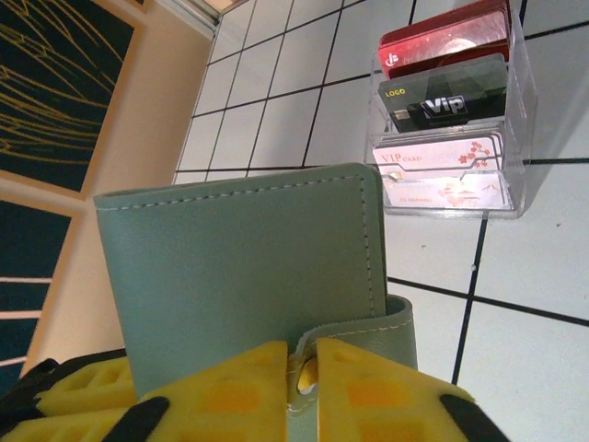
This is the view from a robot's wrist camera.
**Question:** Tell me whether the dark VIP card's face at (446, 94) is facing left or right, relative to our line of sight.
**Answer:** Left

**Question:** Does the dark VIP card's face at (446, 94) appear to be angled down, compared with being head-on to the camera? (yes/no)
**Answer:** Yes

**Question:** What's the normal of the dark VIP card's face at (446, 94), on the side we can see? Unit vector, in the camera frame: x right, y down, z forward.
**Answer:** [-0.49, 0.75, -0.45]

